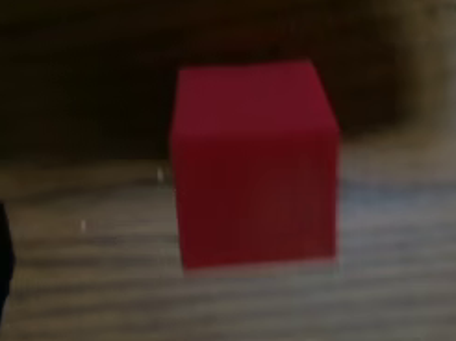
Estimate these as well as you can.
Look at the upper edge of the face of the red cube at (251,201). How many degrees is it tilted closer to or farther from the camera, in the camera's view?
32° closer
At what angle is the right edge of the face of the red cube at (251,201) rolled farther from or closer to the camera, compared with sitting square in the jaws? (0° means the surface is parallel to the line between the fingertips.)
9° farther
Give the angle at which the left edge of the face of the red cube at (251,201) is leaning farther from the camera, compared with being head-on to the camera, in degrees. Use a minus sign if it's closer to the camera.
-5
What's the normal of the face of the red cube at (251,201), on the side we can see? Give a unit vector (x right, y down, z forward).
(0.03, 0.49, -0.87)
